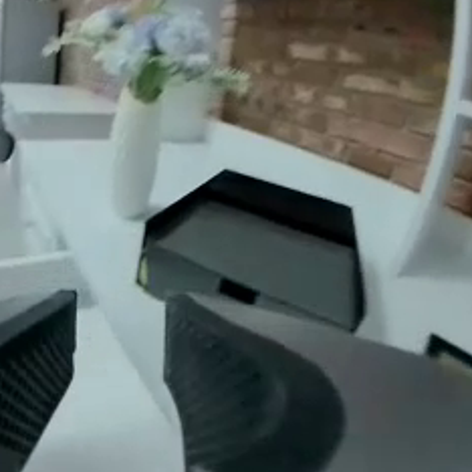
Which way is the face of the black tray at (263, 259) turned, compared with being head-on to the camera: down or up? Up
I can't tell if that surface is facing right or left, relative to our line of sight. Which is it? Right
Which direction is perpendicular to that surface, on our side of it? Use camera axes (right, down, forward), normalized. (0.25, -0.84, -0.48)
